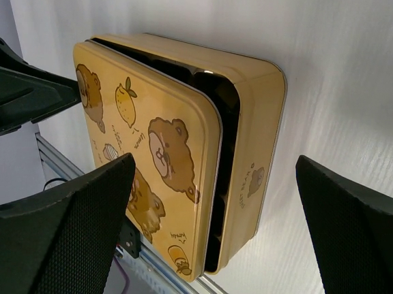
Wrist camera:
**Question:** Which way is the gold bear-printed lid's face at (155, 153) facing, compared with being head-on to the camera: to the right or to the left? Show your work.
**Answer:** Normal (right, down, forward): (-0.72, 0.33, -0.61)
Result: Left.

